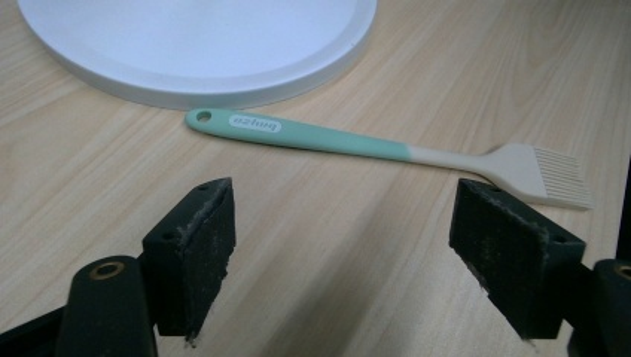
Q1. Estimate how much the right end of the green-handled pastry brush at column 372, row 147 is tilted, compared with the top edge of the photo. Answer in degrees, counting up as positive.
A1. -9

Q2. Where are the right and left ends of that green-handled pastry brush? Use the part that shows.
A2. column 598, row 183 and column 185, row 117

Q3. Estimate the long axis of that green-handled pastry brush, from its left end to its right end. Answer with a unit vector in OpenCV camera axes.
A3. [0.99, 0.15, 0.07]

